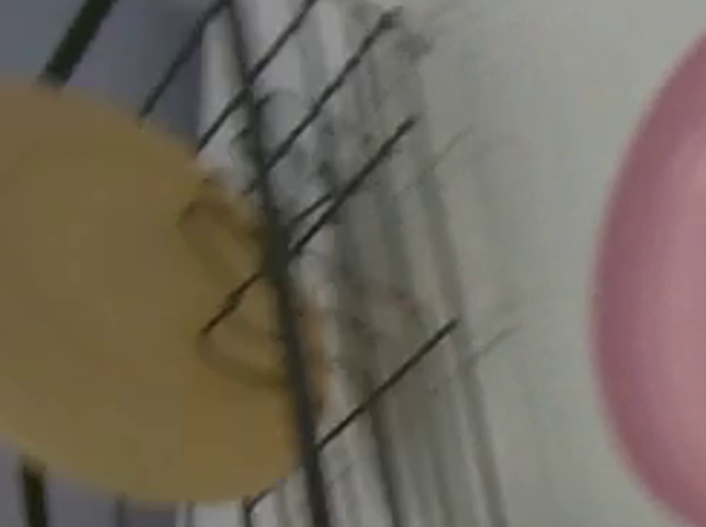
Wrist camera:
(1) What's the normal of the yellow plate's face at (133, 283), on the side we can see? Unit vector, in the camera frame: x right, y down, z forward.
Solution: (0.57, -0.36, -0.74)
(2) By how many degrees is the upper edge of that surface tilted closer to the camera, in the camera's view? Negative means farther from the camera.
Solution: -23
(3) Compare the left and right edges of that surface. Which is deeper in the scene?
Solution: Right
